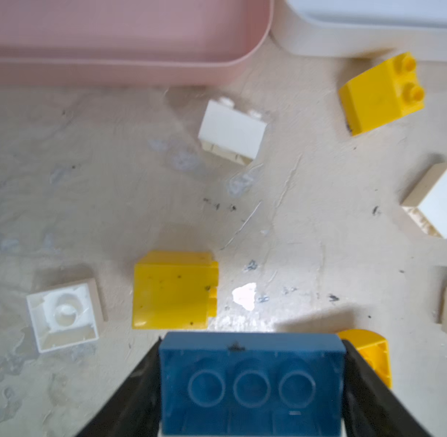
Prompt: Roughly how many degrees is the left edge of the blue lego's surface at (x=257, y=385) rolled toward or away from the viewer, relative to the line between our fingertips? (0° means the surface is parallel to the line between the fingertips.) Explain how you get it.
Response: Normal (right, down, forward): [-0.06, 0.04, -1.00]
Line between the fingertips: [1.00, 0.00, -0.10]
Result: 2° toward.

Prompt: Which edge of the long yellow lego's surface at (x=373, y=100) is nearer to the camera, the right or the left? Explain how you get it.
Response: Normal (right, down, forward): [-0.64, 0.33, -0.69]
Result: Right.

